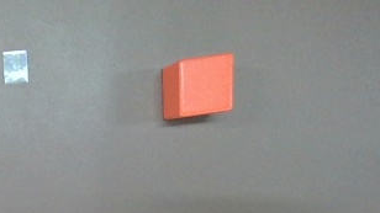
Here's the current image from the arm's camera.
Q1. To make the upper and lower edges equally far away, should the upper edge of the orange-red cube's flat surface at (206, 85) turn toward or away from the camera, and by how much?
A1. Turn it toward the camera by 6°

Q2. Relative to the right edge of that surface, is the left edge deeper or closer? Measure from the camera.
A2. Closer

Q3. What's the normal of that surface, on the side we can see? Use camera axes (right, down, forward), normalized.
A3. (0.31, -0.07, -0.95)

